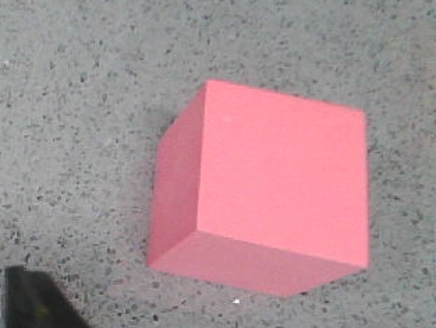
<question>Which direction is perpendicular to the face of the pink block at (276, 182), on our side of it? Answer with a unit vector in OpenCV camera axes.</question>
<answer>(0.36, -0.35, -0.87)</answer>
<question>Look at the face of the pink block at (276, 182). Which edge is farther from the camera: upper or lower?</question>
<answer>The upper edge</answer>
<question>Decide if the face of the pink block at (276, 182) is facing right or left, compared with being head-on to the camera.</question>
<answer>Right</answer>
